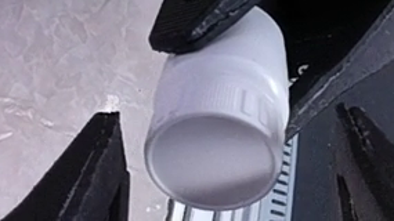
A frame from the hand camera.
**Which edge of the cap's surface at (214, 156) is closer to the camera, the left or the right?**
Right.

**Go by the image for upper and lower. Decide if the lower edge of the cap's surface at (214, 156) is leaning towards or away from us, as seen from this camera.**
Away.

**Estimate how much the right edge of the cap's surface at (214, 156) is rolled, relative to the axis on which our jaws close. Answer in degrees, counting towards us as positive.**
6

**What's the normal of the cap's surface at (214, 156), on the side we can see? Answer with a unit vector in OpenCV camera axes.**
x=-0.15, y=0.55, z=-0.82

